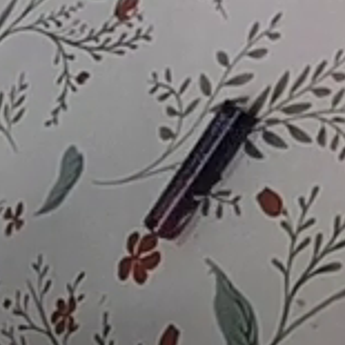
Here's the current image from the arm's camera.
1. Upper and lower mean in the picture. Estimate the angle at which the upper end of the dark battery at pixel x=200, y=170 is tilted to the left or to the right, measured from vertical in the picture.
right by 36 degrees
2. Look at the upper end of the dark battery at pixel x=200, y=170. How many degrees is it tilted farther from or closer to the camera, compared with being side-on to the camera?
closer by 11 degrees
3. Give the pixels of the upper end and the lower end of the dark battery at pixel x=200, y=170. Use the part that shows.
x=246, y=106 and x=154, y=234
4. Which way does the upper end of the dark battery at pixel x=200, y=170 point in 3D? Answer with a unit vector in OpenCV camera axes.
x=0.57, y=-0.80, z=-0.21
